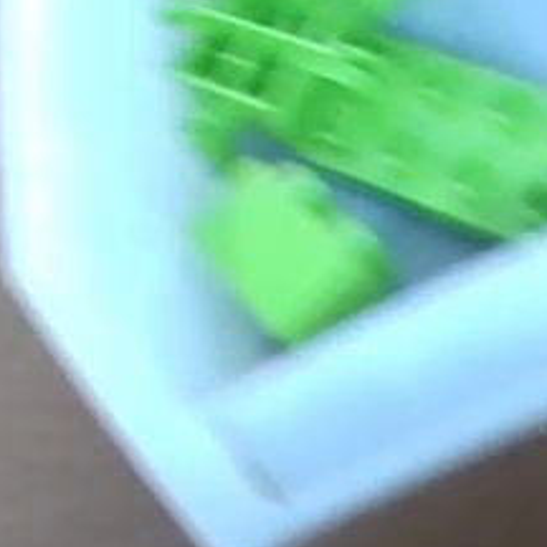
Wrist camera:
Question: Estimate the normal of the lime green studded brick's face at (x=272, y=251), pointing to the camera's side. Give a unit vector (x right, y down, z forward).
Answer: (-0.36, -0.35, -0.86)

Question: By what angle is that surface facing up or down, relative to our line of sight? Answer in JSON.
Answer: {"direction": "up", "degrees": 23}

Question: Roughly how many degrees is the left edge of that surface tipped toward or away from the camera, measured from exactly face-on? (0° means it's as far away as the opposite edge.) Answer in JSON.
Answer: {"direction": "away", "degrees": 23}

